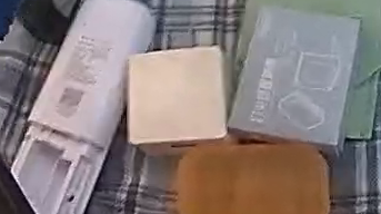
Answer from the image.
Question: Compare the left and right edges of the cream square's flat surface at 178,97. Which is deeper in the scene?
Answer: the left edge

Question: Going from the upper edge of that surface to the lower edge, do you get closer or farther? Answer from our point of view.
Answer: closer

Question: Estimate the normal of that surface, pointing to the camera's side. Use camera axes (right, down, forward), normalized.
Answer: [-0.32, -0.33, -0.89]

